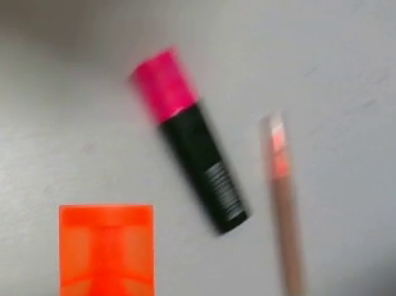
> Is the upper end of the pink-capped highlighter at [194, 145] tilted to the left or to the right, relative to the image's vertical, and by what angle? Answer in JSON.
{"direction": "left", "degrees": 27}
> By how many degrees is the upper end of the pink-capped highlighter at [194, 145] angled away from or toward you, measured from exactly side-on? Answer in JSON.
{"direction": "toward", "degrees": 3}
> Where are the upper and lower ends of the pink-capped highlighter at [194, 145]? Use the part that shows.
[149, 59] and [236, 226]
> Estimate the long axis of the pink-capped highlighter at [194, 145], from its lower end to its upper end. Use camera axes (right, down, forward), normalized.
(-0.48, -0.88, -0.06)
